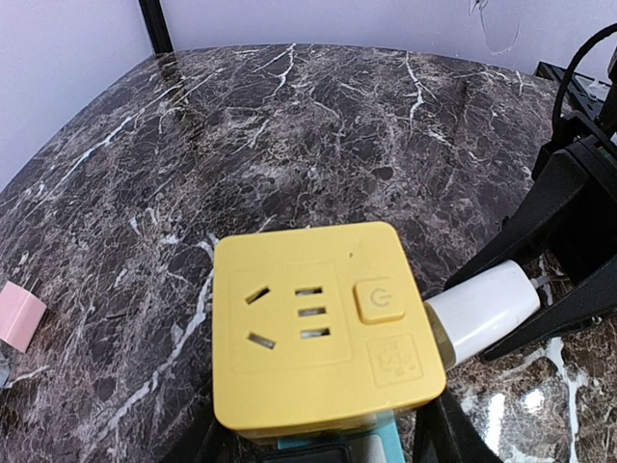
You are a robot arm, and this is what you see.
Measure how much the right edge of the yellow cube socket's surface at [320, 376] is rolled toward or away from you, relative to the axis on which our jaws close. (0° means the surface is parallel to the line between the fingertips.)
away from me by 1°

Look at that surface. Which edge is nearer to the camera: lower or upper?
the lower edge

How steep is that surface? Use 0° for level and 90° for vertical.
5°

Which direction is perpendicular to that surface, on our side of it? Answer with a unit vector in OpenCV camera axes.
[0.01, -0.64, -0.77]

